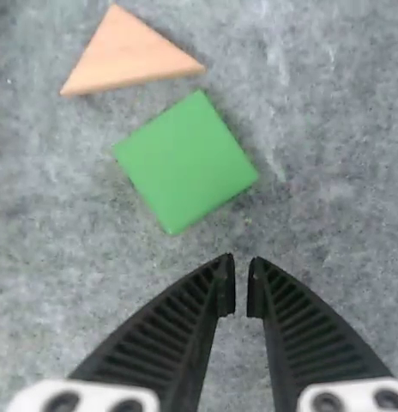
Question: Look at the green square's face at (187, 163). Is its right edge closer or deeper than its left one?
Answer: closer

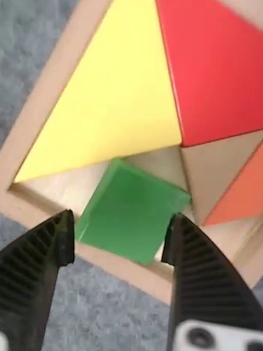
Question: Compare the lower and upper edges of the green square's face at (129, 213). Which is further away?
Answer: the lower edge

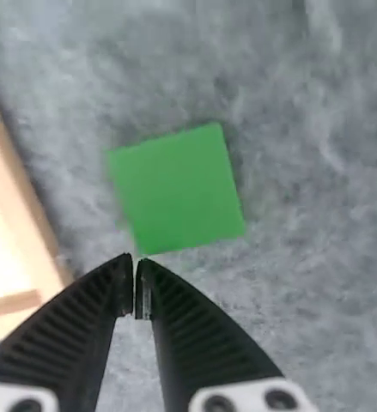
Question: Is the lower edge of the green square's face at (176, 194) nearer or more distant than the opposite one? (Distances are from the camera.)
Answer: more distant

